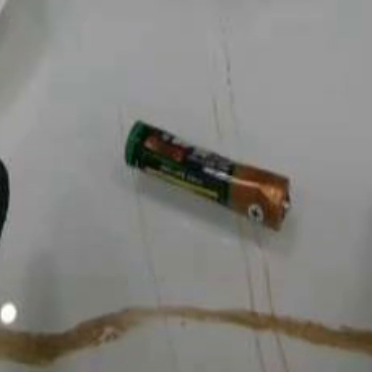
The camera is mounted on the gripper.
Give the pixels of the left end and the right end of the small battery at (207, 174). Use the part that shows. (127, 141) and (289, 208)
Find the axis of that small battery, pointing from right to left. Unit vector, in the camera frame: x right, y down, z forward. (-0.90, -0.29, 0.32)
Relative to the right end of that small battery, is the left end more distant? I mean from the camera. Yes.
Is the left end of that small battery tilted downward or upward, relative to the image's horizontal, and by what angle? 22 deg up.
